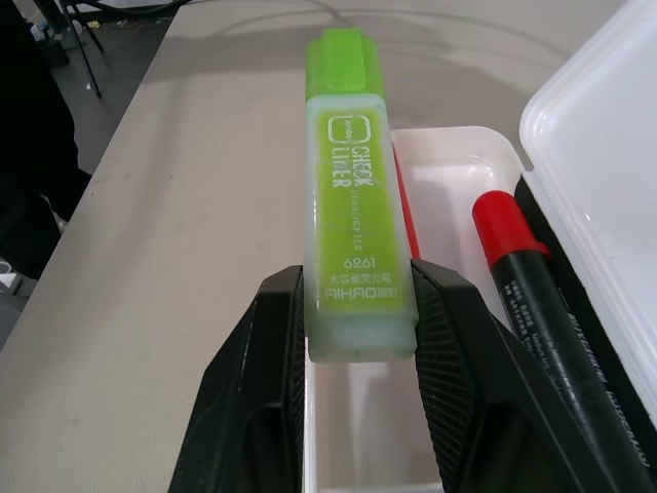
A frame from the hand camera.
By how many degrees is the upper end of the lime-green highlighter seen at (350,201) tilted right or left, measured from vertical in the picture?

4° left.

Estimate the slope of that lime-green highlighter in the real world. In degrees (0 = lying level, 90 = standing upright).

7°.

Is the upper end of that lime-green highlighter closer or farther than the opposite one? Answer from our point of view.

Farther.

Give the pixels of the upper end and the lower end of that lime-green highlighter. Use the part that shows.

(338,29) and (362,361)

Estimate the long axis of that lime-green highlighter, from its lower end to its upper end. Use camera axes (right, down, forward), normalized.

[-0.03, -0.87, 0.50]

